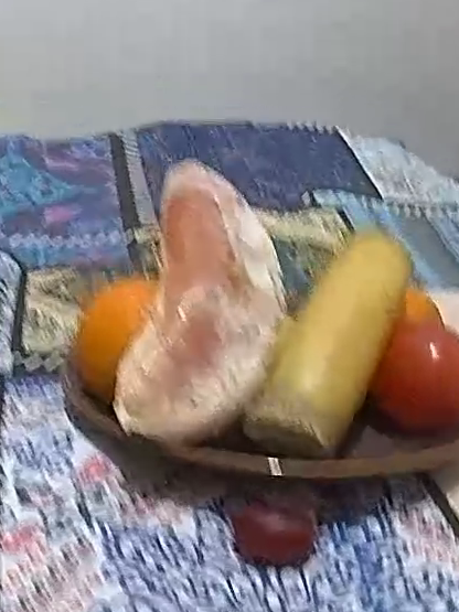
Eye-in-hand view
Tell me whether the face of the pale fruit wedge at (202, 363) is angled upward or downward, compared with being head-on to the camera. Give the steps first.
Normal (right, down, forward): x=0.17, y=-0.37, z=-0.91
Result: Up

